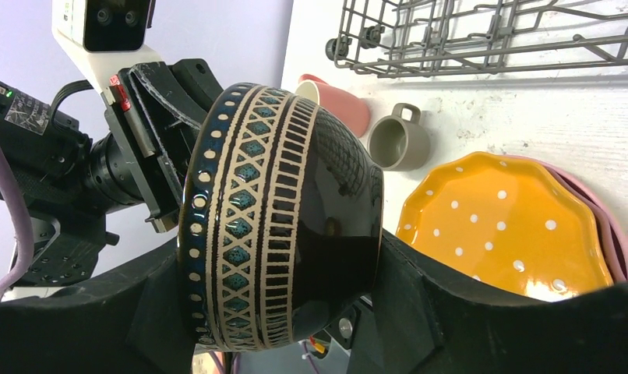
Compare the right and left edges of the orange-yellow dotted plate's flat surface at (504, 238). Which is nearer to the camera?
right
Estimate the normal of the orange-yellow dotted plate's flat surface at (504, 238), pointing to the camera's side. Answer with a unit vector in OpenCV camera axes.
x=-0.86, y=-0.07, z=-0.50
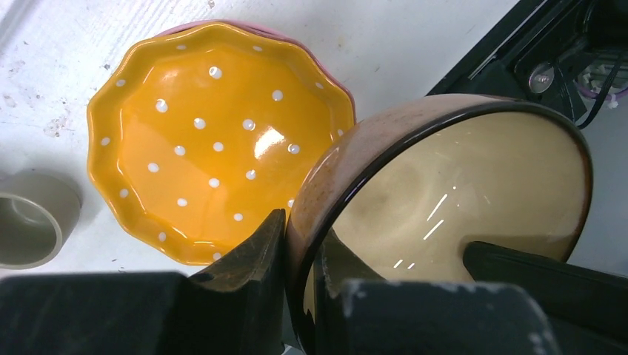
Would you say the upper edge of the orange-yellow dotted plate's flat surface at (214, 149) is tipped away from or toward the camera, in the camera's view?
toward
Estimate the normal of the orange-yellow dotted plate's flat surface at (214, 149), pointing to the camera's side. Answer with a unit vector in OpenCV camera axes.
x=0.16, y=0.47, z=-0.87
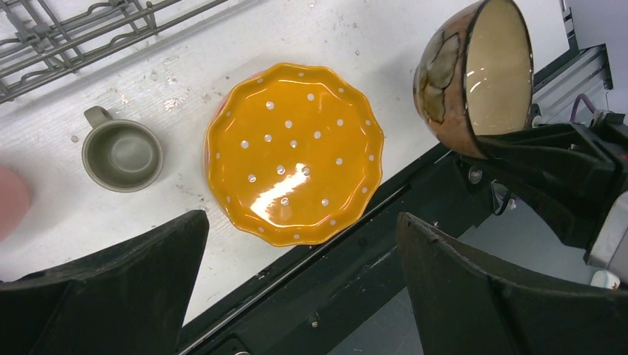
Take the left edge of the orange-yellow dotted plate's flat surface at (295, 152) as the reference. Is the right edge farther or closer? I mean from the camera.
farther
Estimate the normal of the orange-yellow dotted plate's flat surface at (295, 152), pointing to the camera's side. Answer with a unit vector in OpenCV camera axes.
x=0.30, y=0.15, z=-0.94
